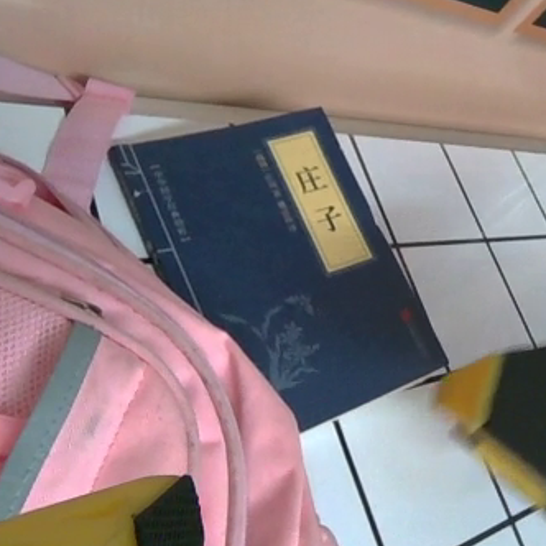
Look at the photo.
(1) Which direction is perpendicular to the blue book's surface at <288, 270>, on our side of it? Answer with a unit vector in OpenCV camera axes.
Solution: x=0.22, y=-0.38, z=-0.90
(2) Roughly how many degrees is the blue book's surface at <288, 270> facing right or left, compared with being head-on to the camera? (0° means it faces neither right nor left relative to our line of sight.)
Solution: 15 degrees right
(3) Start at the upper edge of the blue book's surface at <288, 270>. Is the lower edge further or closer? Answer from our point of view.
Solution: closer
